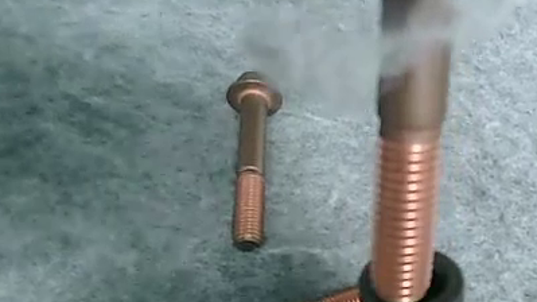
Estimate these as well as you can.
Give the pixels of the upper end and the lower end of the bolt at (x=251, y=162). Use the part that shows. (x=255, y=72) and (x=247, y=250)
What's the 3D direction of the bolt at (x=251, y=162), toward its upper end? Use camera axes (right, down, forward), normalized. [0.04, -0.78, 0.63]
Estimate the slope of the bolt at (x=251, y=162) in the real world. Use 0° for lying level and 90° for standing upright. 4 deg
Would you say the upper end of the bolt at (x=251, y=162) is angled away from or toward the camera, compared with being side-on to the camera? away
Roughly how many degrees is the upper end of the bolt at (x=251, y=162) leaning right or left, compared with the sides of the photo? 3 deg right
